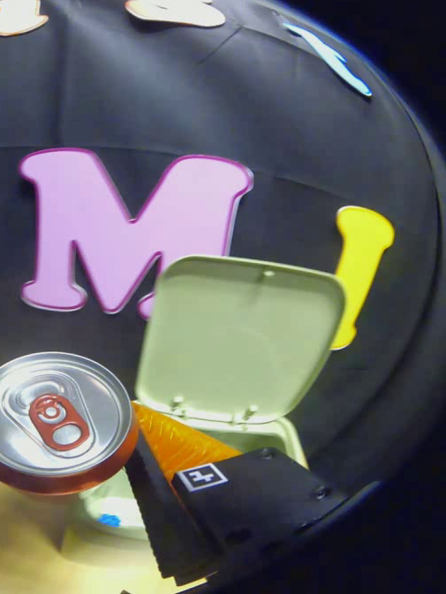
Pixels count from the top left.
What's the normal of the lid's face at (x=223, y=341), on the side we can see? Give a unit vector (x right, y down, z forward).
(0.10, 0.28, -0.95)
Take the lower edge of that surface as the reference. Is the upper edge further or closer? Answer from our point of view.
Closer.
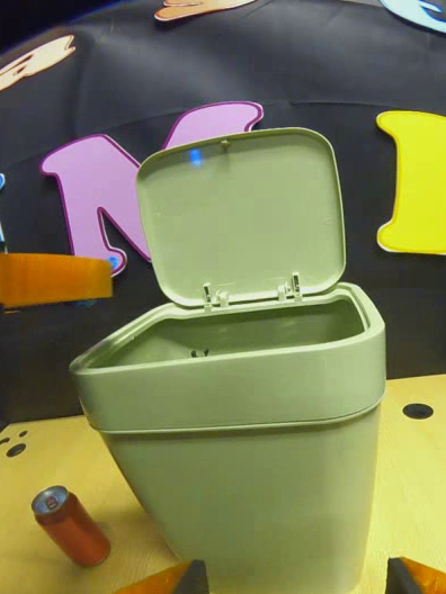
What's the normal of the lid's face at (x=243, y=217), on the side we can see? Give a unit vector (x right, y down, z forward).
(-0.22, 0.24, -0.95)
